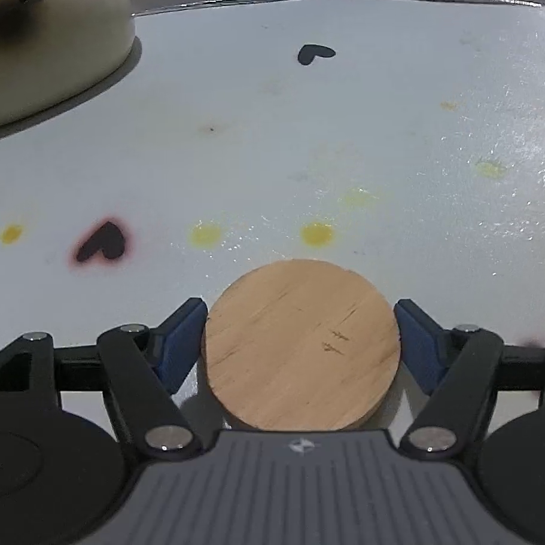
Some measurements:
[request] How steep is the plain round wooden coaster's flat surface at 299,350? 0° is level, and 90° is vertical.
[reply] 2 degrees
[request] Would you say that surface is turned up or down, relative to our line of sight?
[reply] up
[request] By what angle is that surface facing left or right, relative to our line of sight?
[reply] left by 1 degree
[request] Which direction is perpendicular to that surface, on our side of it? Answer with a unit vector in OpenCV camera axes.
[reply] (-0.06, -0.54, -0.84)
